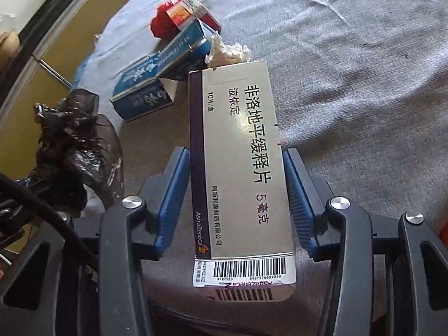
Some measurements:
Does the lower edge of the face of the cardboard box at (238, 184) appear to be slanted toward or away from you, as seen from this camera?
Toward.

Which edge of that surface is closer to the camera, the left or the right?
The right edge.

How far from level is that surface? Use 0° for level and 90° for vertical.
19 degrees.

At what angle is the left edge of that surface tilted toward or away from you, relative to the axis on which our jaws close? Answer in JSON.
{"direction": "away", "degrees": 11}

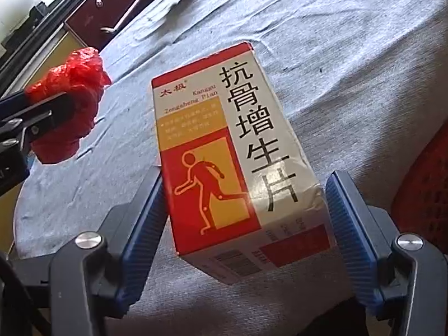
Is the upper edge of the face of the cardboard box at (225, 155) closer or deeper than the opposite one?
Deeper.

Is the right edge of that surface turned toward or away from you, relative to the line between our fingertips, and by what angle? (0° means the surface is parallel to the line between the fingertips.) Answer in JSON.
{"direction": "toward", "degrees": 15}

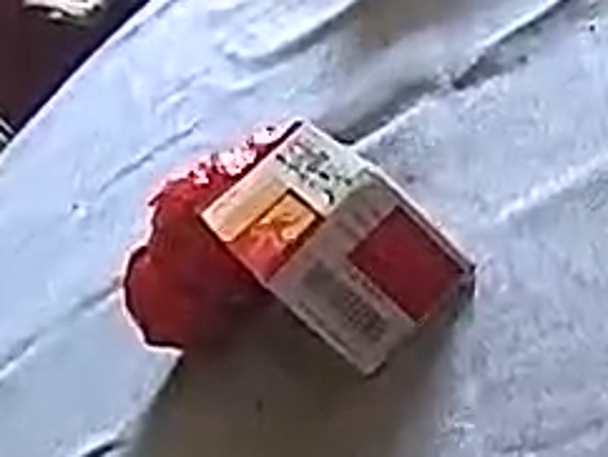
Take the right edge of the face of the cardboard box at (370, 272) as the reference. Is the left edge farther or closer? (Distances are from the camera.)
Closer.

